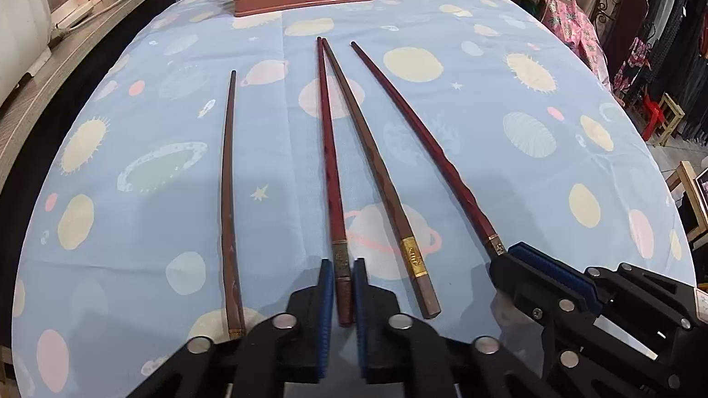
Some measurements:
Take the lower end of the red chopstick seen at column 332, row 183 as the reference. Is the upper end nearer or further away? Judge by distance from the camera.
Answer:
Further away
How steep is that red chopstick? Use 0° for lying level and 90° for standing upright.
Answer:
0 degrees
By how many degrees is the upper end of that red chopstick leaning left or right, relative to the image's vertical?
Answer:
Left by 6 degrees
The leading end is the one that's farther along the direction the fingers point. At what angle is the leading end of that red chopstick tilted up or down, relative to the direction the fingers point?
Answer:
Up by 44 degrees
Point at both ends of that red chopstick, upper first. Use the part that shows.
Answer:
column 319, row 39 and column 347, row 327
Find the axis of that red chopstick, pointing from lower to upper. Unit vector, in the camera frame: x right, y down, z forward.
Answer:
[-0.12, -0.86, 0.49]
